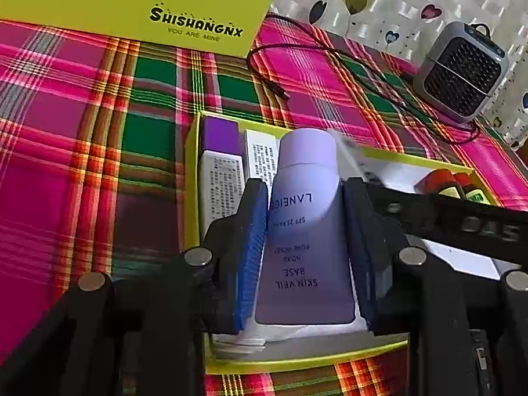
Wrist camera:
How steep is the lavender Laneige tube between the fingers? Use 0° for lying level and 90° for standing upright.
13 deg
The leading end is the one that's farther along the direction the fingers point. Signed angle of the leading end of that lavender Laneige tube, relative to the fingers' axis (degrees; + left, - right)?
-1
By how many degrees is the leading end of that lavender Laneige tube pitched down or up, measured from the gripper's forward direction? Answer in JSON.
{"direction": "up", "degrees": 31}
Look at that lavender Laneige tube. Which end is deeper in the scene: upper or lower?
the upper end
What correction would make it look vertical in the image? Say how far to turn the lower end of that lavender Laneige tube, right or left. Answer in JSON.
{"turn": "right", "degrees": 1}
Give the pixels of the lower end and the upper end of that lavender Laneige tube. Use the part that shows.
column 303, row 325 and column 306, row 128
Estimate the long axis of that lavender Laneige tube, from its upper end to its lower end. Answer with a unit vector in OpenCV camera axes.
x=-0.08, y=0.89, z=-0.45
